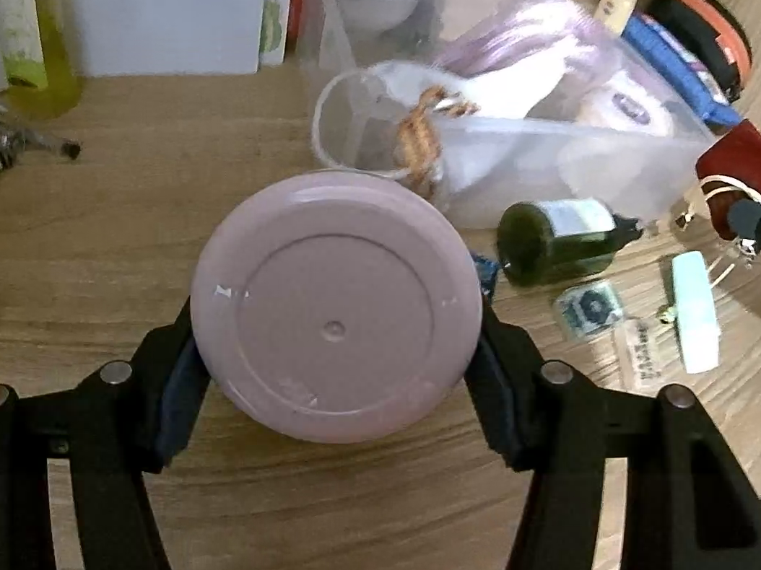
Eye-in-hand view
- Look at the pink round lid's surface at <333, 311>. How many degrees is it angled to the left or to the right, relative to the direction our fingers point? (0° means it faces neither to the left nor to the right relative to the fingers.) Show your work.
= Normal (right, down, forward): (0.05, 0.24, -0.97)
Fingers: (-0.10, -0.50, 0.86)
Result: 3 degrees to the left
